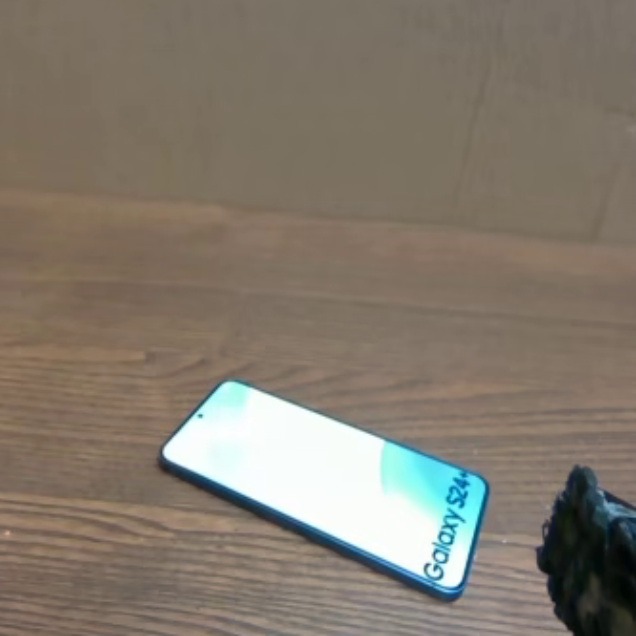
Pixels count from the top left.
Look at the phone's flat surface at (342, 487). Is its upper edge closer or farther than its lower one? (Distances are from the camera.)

farther

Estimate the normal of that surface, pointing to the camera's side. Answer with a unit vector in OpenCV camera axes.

x=0.09, y=-0.80, z=-0.60

